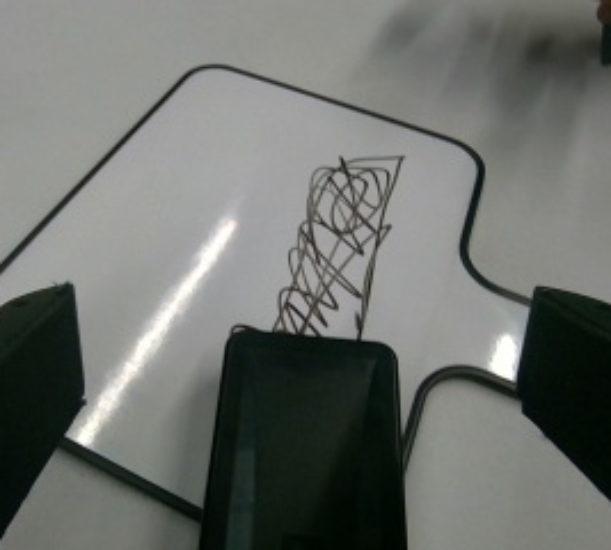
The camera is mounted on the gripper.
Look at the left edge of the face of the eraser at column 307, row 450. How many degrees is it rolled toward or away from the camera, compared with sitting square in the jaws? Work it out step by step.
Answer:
Normal (right, down, forward): (0.13, -0.53, -0.84)
Line between the fingertips: (1.00, 0.00, 0.10)
Result: 3° toward
